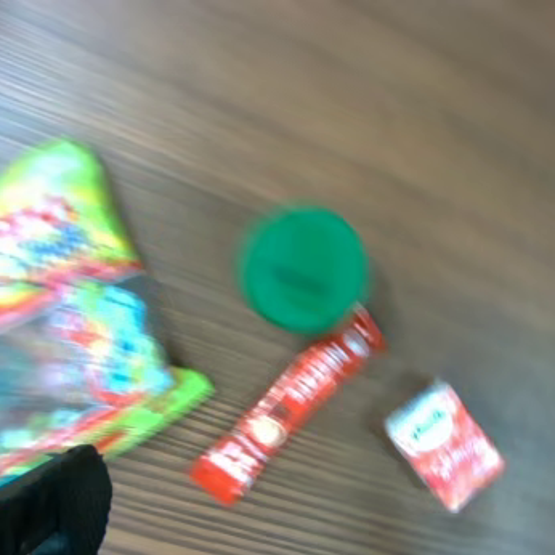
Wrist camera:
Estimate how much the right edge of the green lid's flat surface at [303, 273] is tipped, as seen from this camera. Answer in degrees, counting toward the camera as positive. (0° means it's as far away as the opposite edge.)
-8
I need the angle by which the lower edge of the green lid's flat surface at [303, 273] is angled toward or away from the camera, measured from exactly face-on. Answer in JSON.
{"direction": "toward", "degrees": 1}
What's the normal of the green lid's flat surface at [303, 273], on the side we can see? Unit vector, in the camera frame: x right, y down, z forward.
[0.09, -0.01, -1.00]
